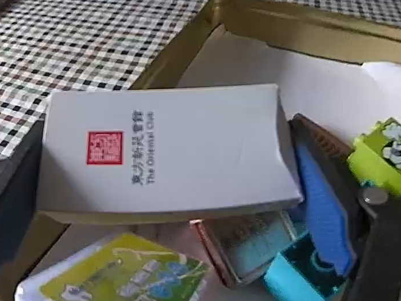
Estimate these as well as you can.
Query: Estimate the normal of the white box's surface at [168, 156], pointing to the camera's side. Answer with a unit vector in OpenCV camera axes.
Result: x=0.02, y=-0.32, z=-0.95
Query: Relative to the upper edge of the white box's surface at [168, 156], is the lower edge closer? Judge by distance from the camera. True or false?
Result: true
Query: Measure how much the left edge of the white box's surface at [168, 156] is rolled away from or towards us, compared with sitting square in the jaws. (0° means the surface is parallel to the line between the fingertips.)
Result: away by 4 deg
